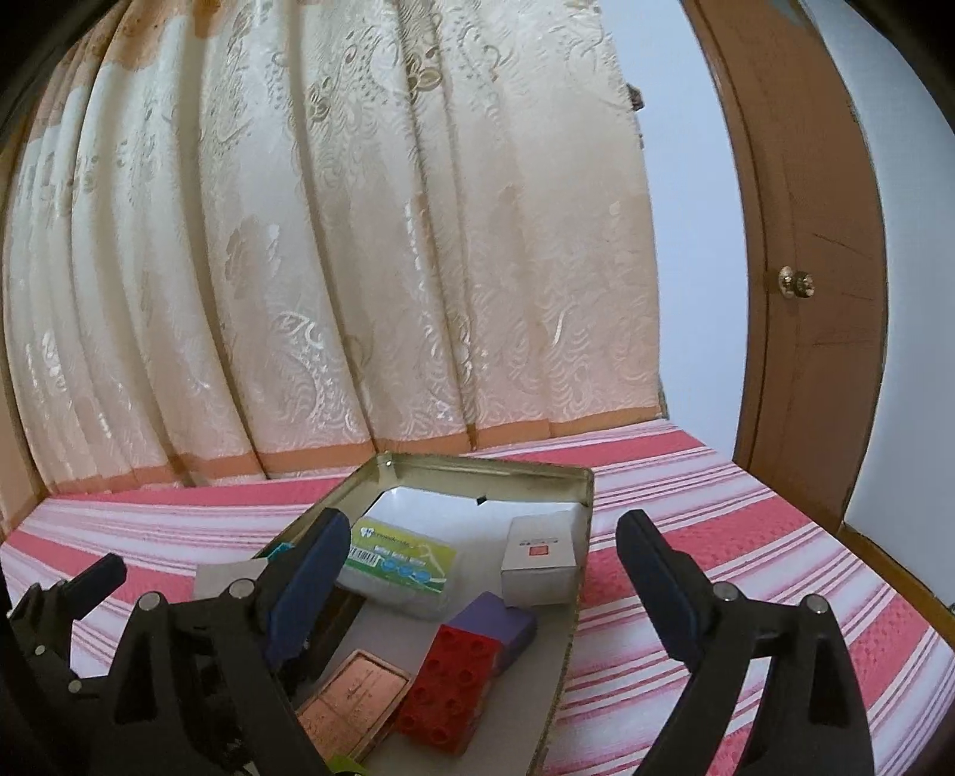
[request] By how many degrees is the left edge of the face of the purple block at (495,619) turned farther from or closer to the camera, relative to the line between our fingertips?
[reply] 9° farther from the camera.
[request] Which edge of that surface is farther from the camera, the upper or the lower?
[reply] The upper edge.
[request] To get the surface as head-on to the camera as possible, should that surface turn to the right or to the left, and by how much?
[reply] Turn it 9° to the right.
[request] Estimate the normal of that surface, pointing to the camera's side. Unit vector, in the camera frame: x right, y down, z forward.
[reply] (-0.15, -0.95, -0.28)
